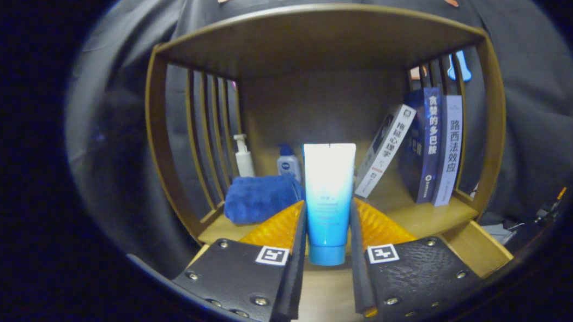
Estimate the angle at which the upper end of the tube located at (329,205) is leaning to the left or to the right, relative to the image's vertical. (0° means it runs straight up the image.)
1 degree to the right.
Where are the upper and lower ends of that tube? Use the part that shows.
(330,143) and (327,265)
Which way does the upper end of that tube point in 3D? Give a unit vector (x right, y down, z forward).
(0.04, -1.00, -0.02)
